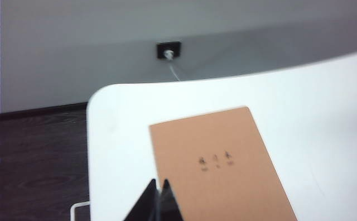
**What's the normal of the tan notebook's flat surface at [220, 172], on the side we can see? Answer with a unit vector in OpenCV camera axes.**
[0.05, -0.47, -0.88]

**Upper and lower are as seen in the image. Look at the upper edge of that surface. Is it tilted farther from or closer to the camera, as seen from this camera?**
Farther.

